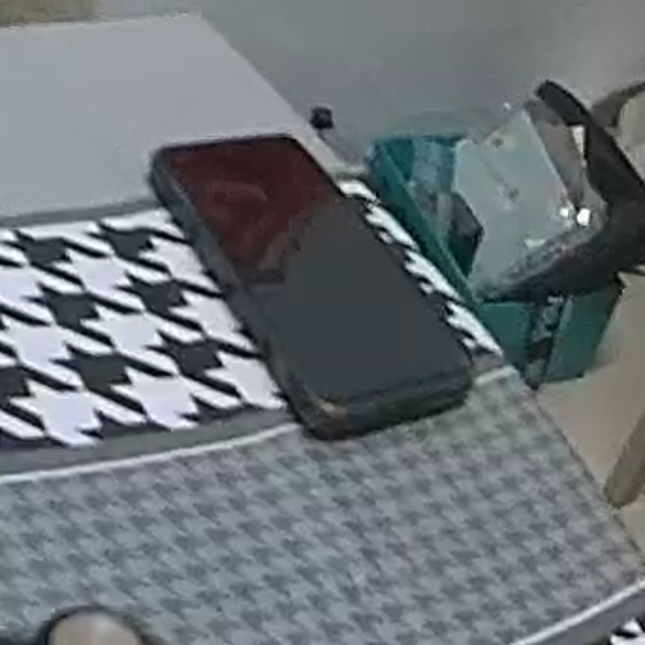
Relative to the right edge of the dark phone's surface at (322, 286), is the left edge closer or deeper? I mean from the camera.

Closer

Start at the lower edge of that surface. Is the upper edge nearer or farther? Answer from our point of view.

Farther

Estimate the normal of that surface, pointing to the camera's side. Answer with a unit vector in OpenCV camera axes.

(0.26, -0.76, -0.60)

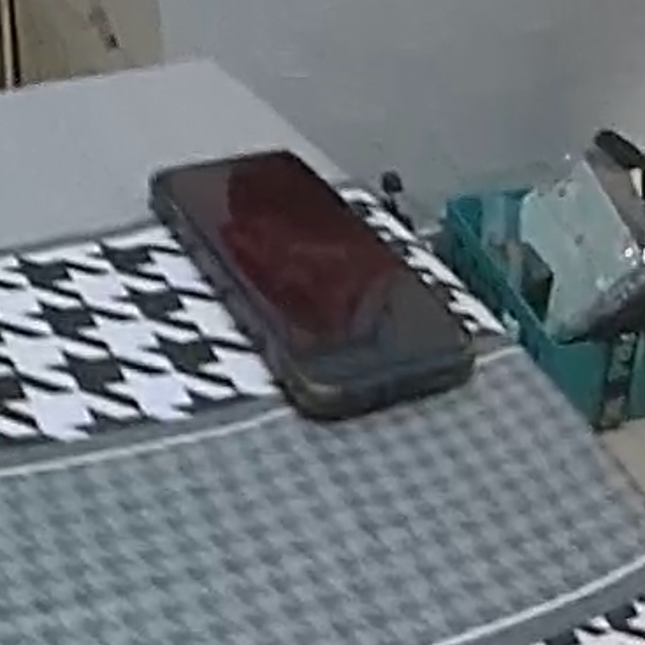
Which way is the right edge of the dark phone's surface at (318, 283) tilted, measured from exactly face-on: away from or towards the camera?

Away from the camera

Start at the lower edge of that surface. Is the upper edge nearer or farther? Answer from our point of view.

Farther

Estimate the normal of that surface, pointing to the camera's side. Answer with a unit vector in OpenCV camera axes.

(0.11, -0.82, -0.56)

